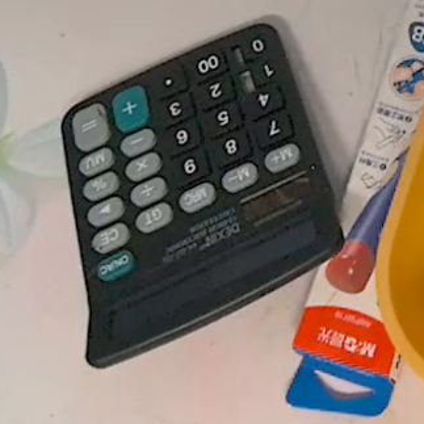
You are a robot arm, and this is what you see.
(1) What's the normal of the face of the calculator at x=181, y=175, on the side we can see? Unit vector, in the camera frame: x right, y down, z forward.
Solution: [-0.37, -0.41, -0.83]
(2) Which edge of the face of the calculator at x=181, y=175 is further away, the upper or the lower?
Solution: The upper edge.
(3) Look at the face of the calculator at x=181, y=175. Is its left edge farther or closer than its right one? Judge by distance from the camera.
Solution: Farther.
